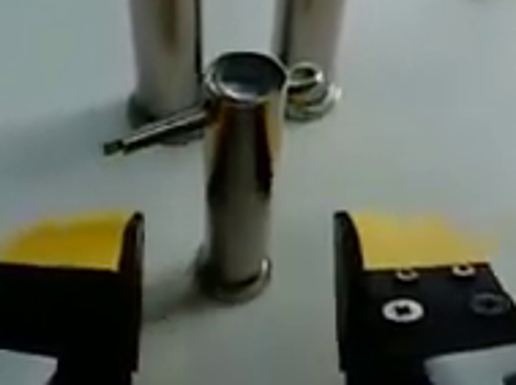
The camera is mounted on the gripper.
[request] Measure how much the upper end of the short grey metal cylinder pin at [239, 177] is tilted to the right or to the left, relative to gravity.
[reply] to the left by 1 deg
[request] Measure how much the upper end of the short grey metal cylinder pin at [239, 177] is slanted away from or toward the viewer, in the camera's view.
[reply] toward the viewer by 52 deg
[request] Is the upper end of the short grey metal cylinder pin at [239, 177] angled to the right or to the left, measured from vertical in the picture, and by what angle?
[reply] to the right by 4 deg
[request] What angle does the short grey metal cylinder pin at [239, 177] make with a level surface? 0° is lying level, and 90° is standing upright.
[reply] 88 deg
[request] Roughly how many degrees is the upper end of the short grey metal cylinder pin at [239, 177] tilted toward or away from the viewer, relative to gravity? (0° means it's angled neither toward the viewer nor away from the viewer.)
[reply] away from the viewer by 2 deg
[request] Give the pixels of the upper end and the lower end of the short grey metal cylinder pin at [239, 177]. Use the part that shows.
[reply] [248, 52] and [230, 302]
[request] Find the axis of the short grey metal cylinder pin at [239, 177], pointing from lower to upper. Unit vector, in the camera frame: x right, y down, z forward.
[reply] (0.06, -0.64, -0.77)
